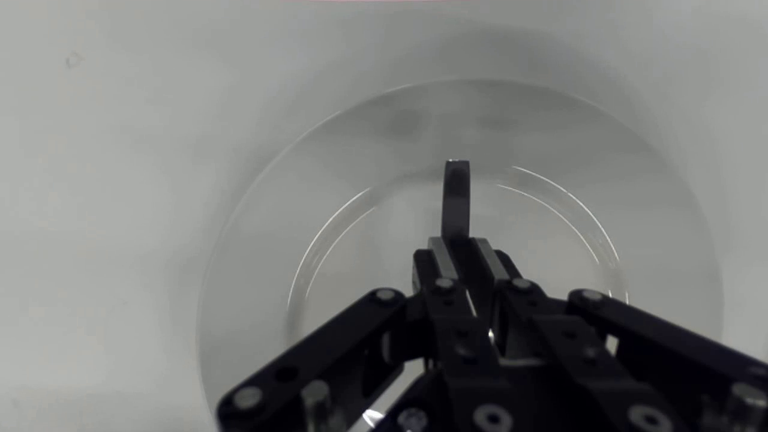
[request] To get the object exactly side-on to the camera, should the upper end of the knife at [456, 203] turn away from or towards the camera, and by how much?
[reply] Turn it 2 deg towards the camera.
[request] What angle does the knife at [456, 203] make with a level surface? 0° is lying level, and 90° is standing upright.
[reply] 8 deg.
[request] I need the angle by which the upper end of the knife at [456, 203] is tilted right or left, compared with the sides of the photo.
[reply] 2 deg right.
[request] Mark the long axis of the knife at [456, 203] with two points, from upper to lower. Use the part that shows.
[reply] [457, 160] and [455, 245]
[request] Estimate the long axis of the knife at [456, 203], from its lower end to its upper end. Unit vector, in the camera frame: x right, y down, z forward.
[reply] x=0.03, y=-1.00, z=0.00
